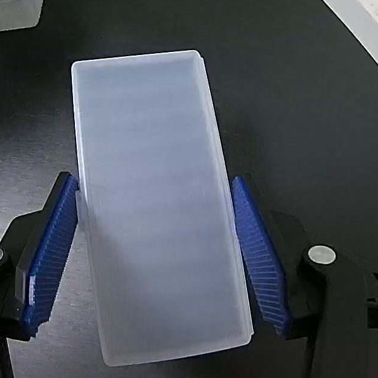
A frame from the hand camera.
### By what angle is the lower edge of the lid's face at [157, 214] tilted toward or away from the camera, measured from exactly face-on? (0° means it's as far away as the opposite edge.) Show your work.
Normal (right, down, forward): x=0.11, y=-0.16, z=-0.98
Result: 5° toward the camera

